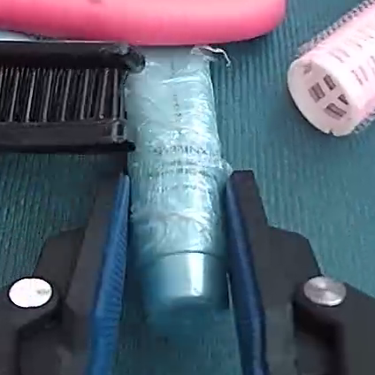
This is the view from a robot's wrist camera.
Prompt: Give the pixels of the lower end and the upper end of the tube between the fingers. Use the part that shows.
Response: (183,320) and (166,48)

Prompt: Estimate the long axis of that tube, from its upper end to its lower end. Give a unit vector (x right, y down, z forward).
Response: (0.07, 0.88, -0.47)

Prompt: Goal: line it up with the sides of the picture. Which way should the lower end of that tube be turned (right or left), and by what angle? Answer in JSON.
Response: {"turn": "left", "degrees": 4}

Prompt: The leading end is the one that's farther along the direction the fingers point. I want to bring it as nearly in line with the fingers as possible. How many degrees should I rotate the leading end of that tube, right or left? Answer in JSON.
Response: {"turn": "right", "degrees": 4}

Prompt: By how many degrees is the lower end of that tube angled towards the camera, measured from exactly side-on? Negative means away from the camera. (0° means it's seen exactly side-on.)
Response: 30

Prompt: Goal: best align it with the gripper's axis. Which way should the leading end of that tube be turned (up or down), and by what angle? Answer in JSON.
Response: {"turn": "down", "degrees": 33}

